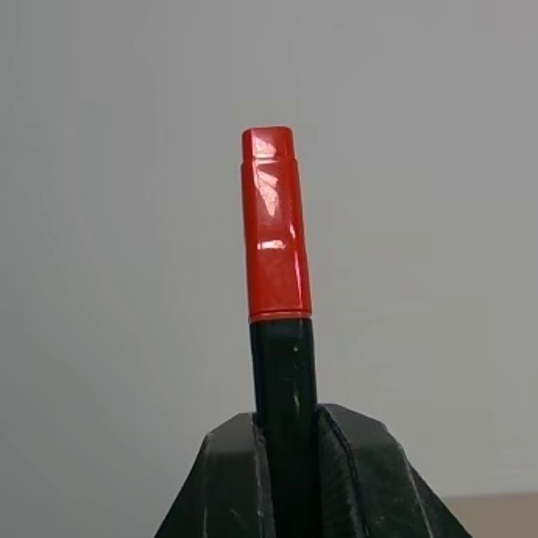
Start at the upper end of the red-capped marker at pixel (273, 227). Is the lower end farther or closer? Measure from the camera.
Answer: closer
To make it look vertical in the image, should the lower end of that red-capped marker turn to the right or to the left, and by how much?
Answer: turn it left by 3°
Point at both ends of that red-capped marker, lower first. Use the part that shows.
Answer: (278, 321) and (268, 127)
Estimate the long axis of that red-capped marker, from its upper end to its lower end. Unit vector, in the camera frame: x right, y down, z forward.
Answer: (0.05, 0.90, -0.42)
